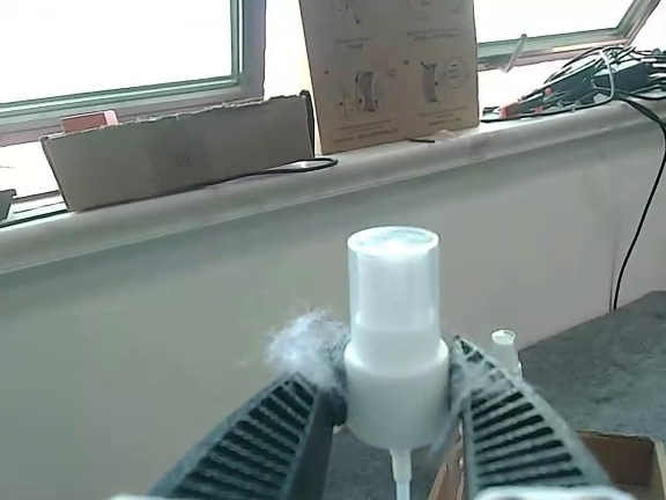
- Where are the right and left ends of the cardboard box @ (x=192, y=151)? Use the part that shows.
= (x=313, y=122) and (x=56, y=183)
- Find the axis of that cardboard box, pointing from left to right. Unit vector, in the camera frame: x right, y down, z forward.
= [0.94, -0.28, 0.18]
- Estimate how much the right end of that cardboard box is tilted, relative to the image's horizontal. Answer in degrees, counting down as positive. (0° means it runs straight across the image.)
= -13
